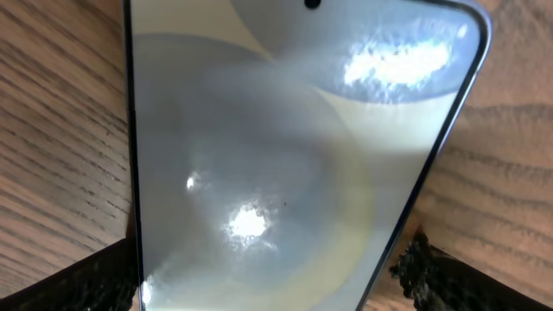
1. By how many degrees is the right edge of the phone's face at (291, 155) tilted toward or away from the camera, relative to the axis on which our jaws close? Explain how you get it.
Normal (right, down, forward): [-0.02, 0.43, -0.90]
Line between the fingertips: [1.00, 0.01, 0.00]
Result: Toward the camera by 1°
